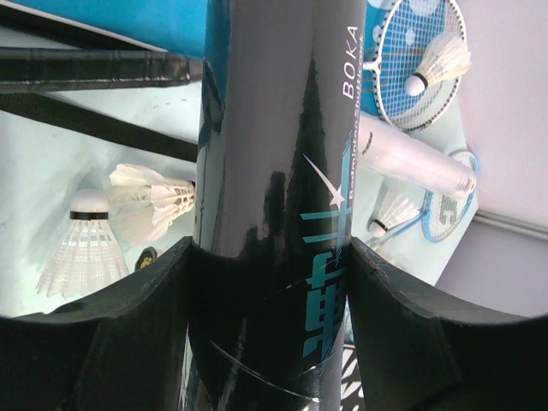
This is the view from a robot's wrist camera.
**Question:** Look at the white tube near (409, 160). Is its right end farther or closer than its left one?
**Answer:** farther

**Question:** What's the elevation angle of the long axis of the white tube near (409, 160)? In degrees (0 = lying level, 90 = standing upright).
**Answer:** 0°

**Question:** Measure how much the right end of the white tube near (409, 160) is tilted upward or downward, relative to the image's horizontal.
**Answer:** 24° downward

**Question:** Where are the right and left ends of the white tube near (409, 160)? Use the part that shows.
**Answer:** (474, 188) and (350, 134)

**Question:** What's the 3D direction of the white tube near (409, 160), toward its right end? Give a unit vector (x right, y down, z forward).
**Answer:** [0.74, 0.11, 0.67]

